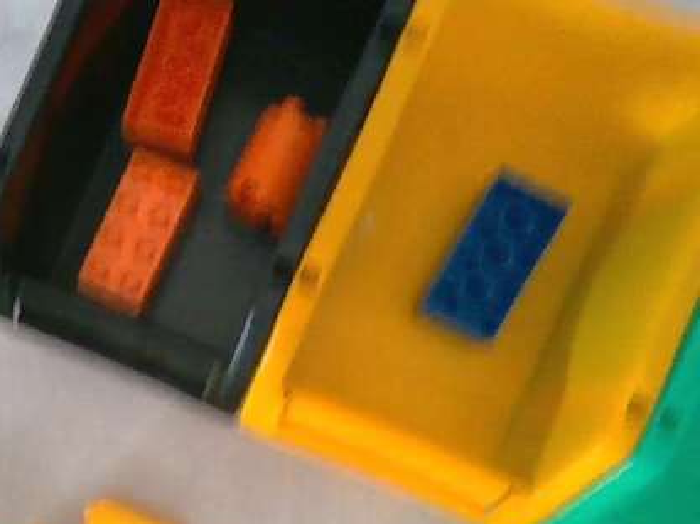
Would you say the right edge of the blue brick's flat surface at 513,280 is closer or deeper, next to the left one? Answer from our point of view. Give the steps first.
Normal (right, down, forward): [0.07, -0.25, -0.96]
Result: Deeper

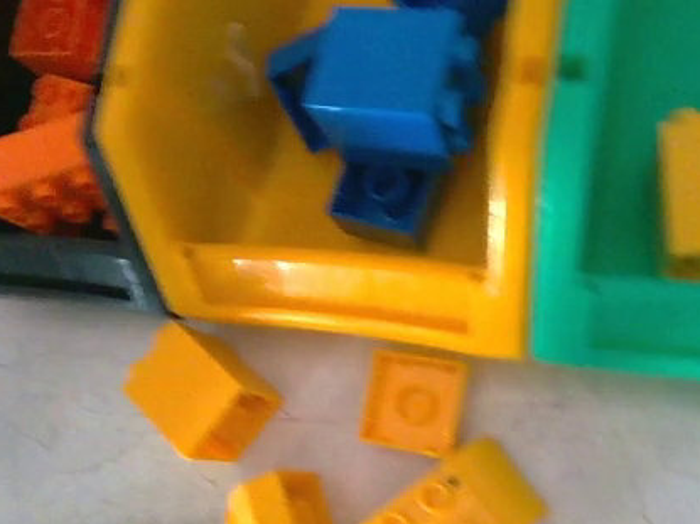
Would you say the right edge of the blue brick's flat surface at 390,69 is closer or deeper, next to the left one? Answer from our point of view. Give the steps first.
Normal (right, down, forward): [-0.33, -0.32, -0.89]
Result: Closer

